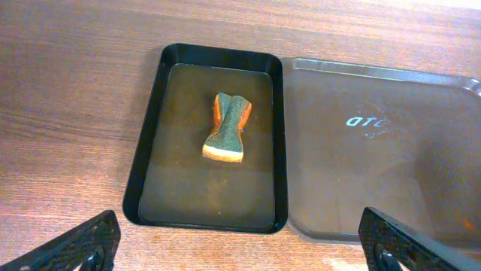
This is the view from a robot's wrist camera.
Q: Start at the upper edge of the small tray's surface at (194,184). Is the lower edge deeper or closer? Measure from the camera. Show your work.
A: Normal (right, down, forward): [0.12, -0.45, -0.89]
Result: Closer.
